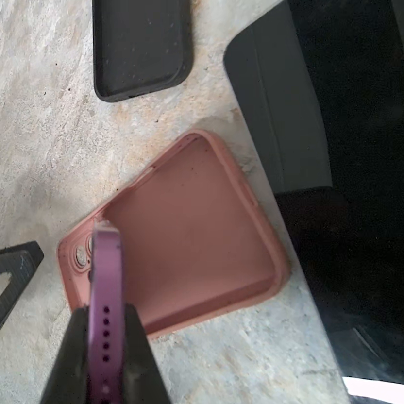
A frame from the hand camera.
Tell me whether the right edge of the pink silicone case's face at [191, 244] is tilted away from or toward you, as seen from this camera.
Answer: Toward.
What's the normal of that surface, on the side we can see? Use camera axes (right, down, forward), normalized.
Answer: (-0.55, 0.06, -0.83)
